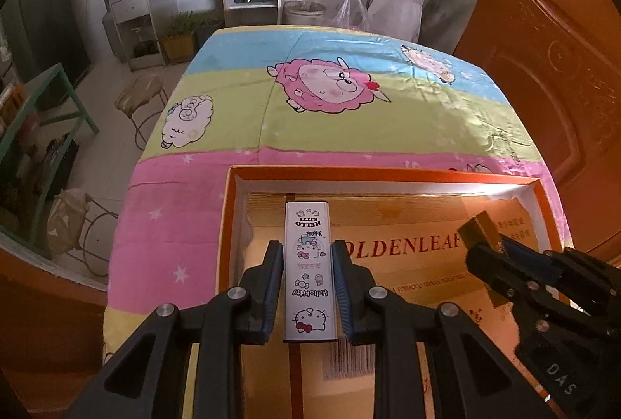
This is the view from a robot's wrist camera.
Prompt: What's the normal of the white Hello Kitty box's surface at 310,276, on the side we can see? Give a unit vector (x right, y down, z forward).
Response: [0.11, -0.50, -0.86]

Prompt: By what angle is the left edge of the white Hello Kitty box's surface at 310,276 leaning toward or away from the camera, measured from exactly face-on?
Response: 7 deg toward

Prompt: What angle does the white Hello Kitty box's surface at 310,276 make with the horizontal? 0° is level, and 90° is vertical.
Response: 4 deg

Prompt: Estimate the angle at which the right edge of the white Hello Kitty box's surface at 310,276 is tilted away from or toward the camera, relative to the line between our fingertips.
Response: 5 deg away

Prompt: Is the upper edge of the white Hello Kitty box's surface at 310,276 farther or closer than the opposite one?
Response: Farther

